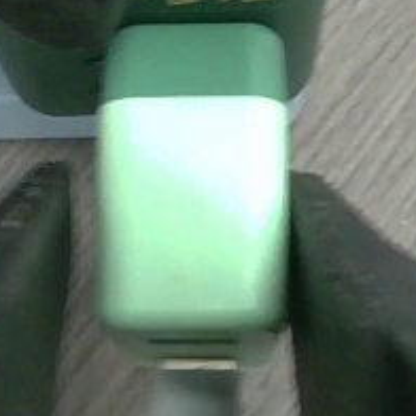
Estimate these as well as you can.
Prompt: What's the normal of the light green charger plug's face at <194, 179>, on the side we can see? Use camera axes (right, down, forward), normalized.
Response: x=-0.05, y=-0.16, z=-0.99

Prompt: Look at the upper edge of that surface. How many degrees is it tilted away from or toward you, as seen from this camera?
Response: 11 deg away

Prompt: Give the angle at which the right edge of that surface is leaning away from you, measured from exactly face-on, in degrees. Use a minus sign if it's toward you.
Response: -3

